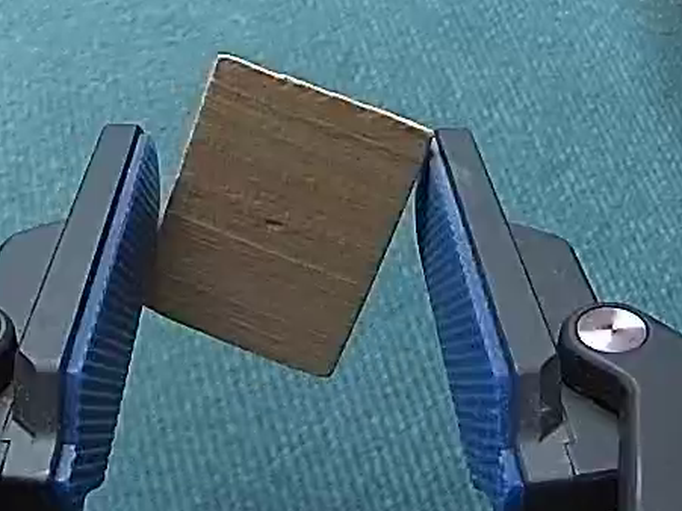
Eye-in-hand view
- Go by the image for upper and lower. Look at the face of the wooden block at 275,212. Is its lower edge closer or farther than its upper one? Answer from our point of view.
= Farther
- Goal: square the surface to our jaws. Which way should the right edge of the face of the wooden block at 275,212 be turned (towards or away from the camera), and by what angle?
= Turn it 11 deg away from the camera
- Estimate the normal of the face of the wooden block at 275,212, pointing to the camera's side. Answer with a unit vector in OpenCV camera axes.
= (-0.12, 0.34, -0.93)
